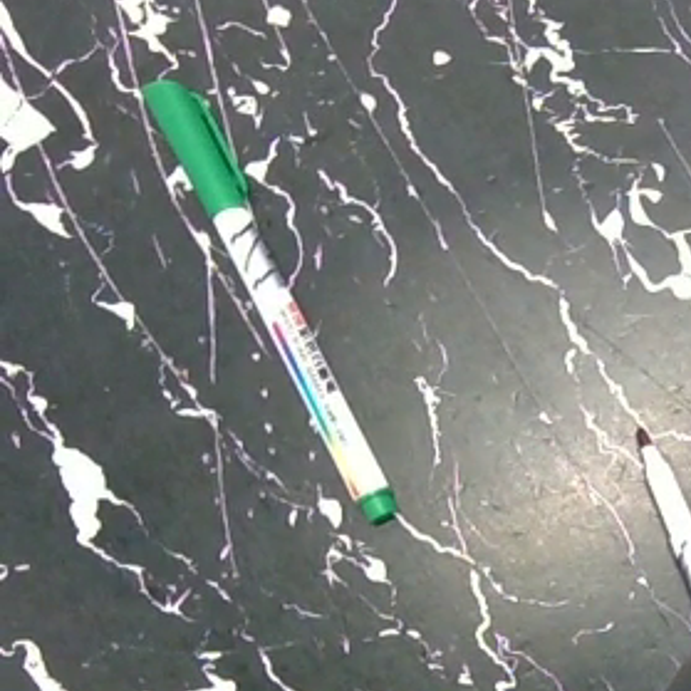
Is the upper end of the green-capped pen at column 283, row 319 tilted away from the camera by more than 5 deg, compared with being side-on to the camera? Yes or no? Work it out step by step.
Ends: upper column 164, row 79; lower column 385, row 522
Axis, lower to upper (right, down, forward): [-0.38, -0.86, 0.33]
Result: yes
